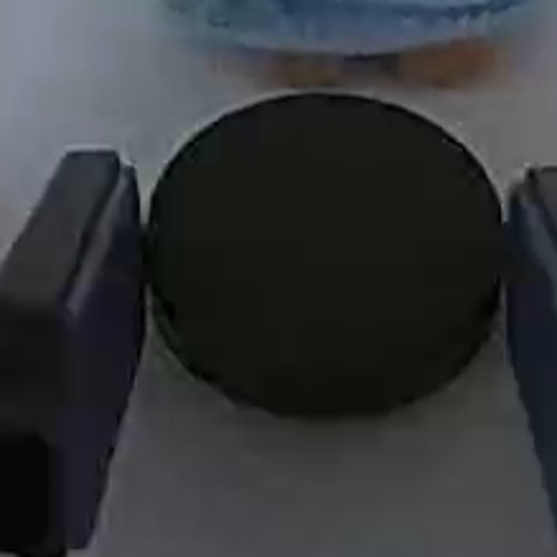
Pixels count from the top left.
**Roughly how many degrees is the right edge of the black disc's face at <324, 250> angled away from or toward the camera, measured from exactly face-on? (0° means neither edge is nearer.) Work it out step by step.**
Normal (right, down, forward): (-0.09, -0.50, -0.86)
Result: Toward the camera by 4°.

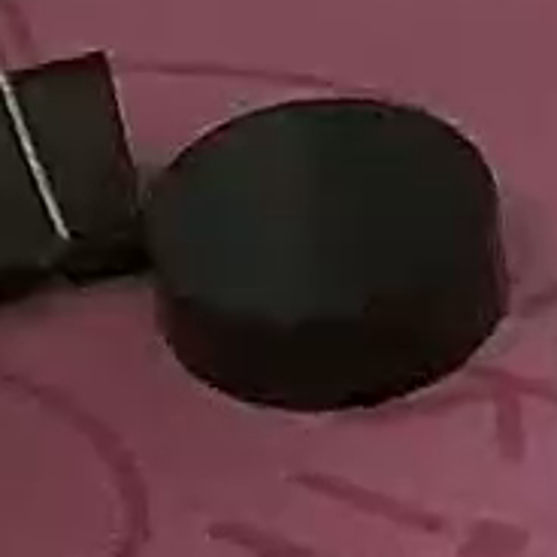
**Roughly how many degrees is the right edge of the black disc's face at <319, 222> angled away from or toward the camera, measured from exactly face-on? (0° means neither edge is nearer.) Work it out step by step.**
Normal (right, down, forward): (-0.14, -0.73, -0.66)
Result: Toward the camera by 11°.

